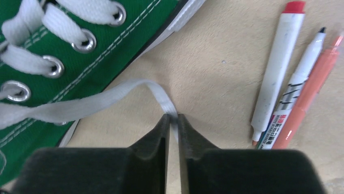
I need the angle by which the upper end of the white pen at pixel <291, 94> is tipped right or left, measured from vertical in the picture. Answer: right by 27°
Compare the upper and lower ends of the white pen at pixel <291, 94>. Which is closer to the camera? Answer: upper
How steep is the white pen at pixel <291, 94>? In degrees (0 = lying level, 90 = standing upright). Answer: 2°
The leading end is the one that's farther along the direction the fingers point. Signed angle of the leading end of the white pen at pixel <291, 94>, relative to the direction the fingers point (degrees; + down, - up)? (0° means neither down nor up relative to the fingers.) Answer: -62
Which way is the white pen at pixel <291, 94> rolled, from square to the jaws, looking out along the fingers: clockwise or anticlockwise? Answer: clockwise
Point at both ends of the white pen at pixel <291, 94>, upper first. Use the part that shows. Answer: <325, 27> and <262, 151>
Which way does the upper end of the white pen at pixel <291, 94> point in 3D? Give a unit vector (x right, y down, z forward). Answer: (0.19, -0.90, -0.38)
